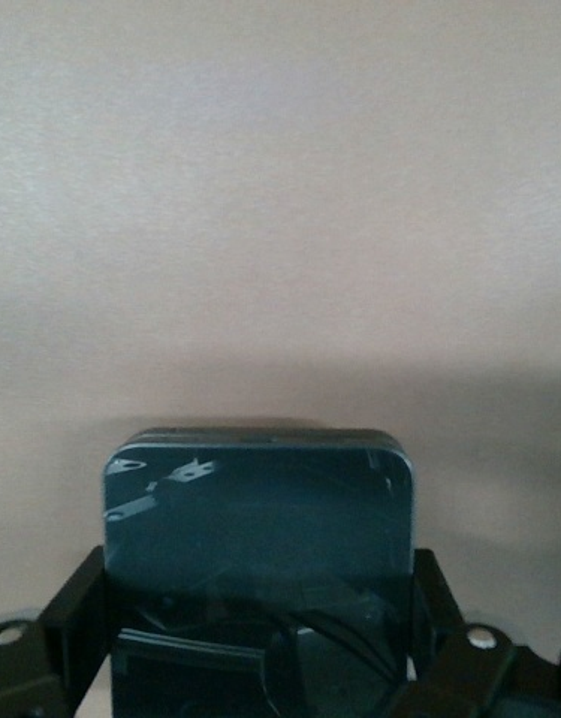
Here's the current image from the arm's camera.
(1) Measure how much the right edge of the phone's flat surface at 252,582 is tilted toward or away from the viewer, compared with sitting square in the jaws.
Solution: Away from the viewer by 1 degree.
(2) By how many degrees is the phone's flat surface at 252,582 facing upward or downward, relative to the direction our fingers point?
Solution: Upward by 3 degrees.
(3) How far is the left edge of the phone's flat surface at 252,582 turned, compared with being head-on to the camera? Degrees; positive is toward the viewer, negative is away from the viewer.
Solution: -3
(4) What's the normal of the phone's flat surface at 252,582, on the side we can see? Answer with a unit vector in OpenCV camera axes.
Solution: x=-0.01, y=0.07, z=-1.00
